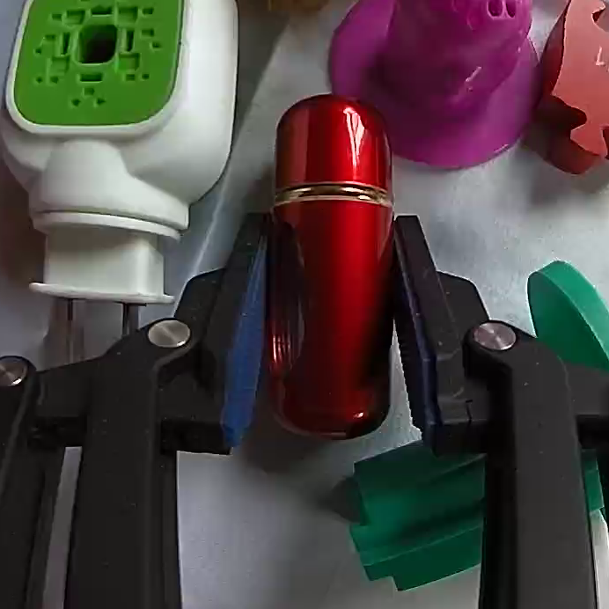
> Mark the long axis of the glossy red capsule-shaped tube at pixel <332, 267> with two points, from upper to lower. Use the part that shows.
<337, 94> and <327, 438>
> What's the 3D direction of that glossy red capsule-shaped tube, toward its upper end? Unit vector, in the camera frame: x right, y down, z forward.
[0.03, -1.00, -0.08]
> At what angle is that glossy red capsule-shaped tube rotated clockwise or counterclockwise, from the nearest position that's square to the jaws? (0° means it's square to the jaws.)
2° clockwise
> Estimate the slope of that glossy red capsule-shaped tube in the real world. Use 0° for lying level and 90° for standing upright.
7°
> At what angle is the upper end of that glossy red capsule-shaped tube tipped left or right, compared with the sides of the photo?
2° right
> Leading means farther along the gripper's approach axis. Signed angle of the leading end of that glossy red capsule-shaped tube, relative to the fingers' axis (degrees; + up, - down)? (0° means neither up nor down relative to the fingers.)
57
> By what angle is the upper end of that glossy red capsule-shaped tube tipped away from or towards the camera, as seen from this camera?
0°
